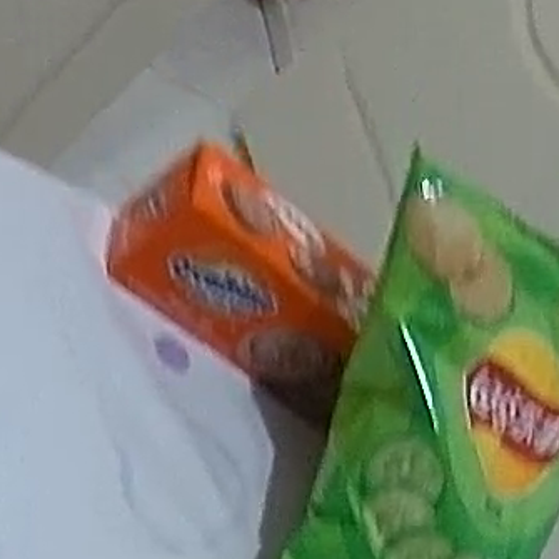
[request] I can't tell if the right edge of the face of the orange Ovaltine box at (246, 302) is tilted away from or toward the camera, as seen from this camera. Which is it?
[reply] toward
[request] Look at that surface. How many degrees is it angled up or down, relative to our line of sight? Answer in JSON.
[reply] {"direction": "down", "degrees": 41}
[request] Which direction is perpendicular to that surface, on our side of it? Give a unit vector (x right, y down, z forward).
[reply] x=-0.10, y=0.63, z=-0.77
